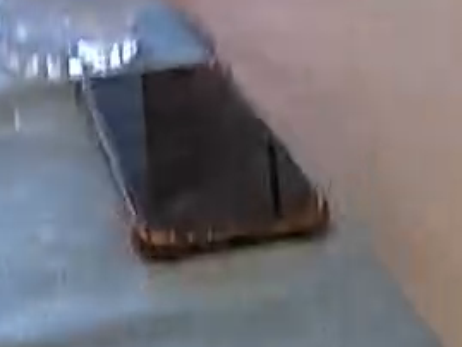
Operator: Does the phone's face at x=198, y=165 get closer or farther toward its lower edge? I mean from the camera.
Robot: Closer
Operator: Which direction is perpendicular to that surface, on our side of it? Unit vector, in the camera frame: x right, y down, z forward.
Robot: (-0.01, -0.87, -0.49)
